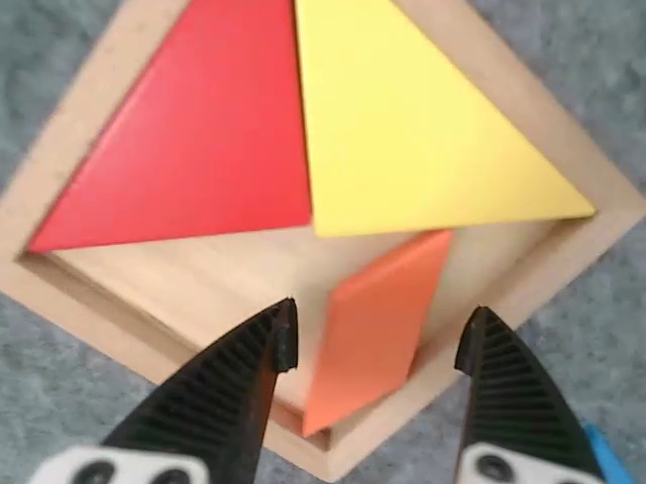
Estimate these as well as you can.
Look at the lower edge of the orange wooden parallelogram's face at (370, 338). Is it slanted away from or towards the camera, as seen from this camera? Away from the camera
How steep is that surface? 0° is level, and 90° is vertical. 1 degree
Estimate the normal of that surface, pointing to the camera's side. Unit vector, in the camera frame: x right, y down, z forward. [0.02, 0.39, -0.92]
